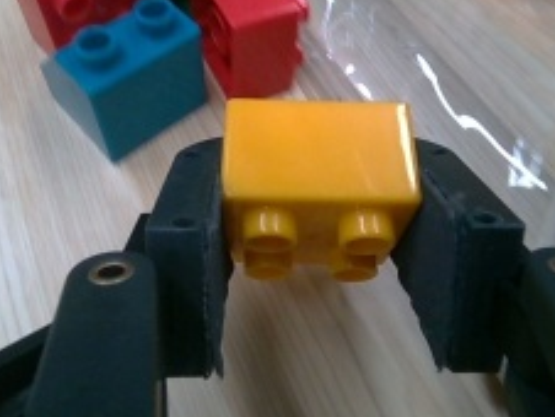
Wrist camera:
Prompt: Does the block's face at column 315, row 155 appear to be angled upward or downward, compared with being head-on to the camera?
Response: up

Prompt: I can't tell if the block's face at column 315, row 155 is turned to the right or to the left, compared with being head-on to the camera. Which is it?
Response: right

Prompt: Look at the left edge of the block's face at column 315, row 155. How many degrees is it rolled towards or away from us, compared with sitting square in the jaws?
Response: 3° towards

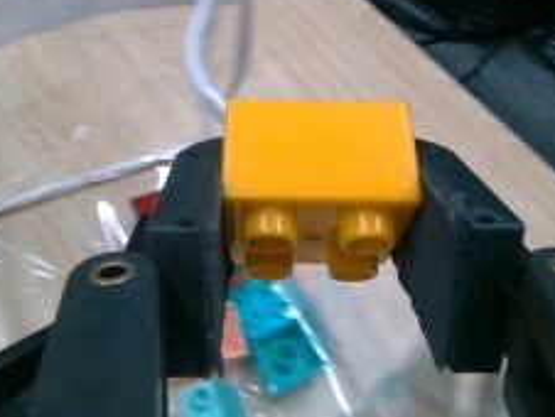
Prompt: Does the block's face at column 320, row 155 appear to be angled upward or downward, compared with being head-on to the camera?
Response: up

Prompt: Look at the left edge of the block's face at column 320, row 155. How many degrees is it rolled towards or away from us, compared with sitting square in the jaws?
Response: 1° towards

